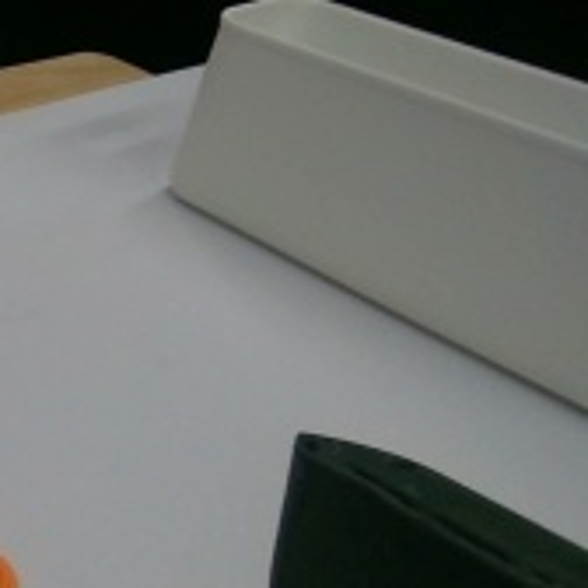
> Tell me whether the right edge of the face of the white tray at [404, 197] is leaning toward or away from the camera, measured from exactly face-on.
Toward the camera
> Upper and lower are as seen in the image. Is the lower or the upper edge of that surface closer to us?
The upper edge
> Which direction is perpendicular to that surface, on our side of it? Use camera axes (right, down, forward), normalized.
x=-0.41, y=0.32, z=-0.86
